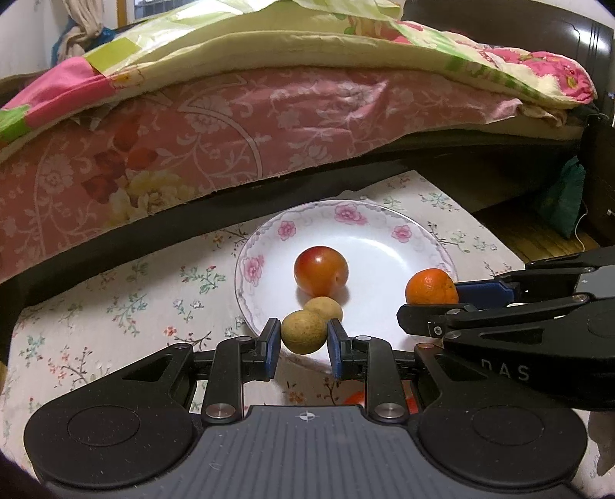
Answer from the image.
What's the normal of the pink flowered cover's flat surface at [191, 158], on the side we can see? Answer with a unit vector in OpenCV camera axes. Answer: x=0.41, y=0.33, z=-0.85
